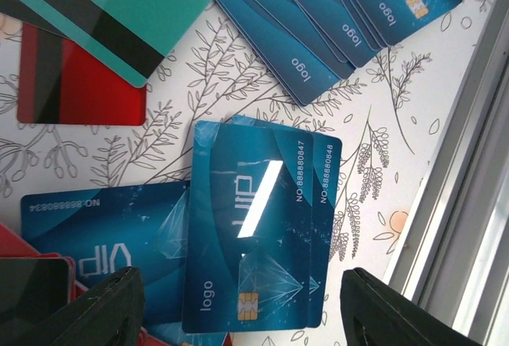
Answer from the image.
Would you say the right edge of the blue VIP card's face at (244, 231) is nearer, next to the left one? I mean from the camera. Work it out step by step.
Normal (right, down, forward): x=0.27, y=-0.07, z=-0.96
Result: No

